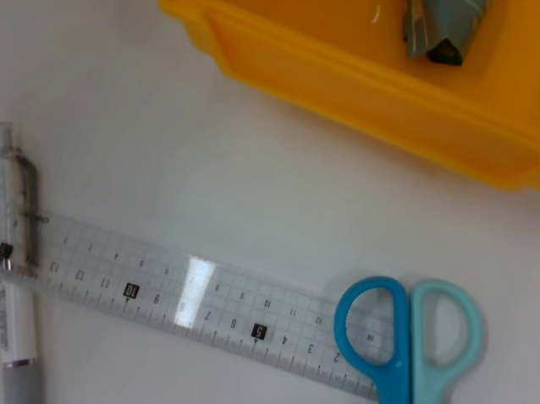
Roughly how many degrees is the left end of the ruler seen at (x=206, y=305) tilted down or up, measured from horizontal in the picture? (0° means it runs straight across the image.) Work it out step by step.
Ends: left (x=15, y=240); right (x=386, y=368)
Result: 19° up
